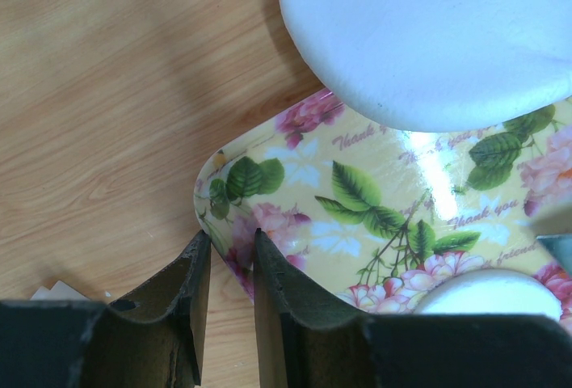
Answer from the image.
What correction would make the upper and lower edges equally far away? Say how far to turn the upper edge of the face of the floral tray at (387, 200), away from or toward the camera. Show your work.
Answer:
Normal (right, down, forward): x=0.04, y=0.39, z=-0.92
Result: Turn it 25 degrees away from the camera
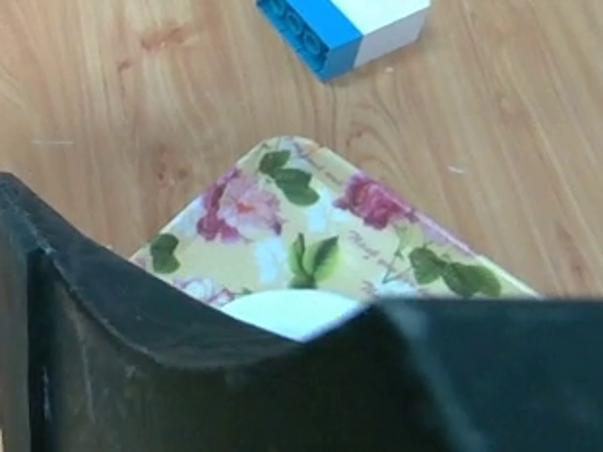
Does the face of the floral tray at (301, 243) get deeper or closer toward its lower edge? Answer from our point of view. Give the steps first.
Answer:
Normal (right, down, forward): x=0.14, y=-0.42, z=-0.89
Result: Closer
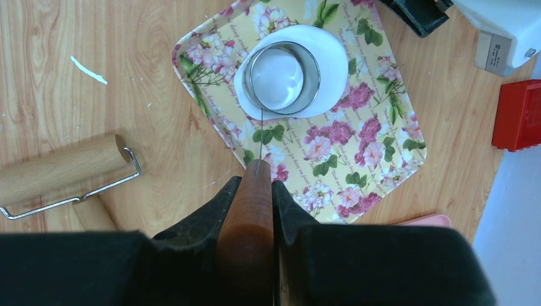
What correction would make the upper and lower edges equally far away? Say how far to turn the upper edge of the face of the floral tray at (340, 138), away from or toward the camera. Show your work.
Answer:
Normal (right, down, forward): x=0.32, y=0.27, z=-0.91
Result: Turn it 15 degrees away from the camera
